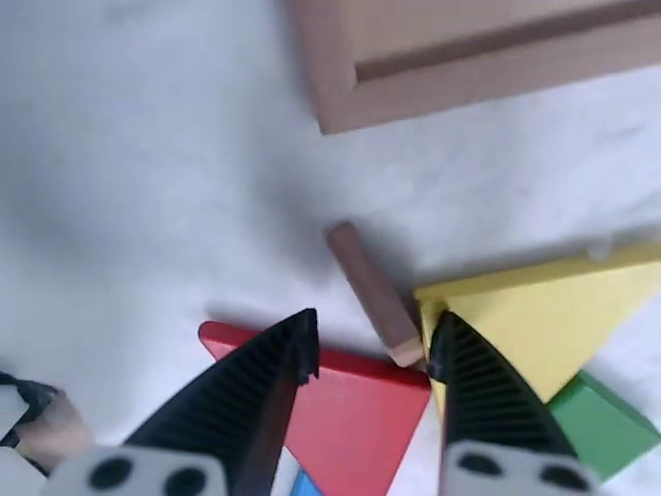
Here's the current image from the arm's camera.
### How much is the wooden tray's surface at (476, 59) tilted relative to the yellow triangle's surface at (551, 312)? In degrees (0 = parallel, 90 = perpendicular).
1 degree

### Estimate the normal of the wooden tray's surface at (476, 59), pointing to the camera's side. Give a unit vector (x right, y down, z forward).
[-0.05, 0.41, -0.91]

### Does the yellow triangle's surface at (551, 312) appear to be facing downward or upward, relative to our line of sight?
Down

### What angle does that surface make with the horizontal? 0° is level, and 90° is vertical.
0 degrees

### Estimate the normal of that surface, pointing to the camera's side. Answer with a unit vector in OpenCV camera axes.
[-0.06, 0.43, -0.90]

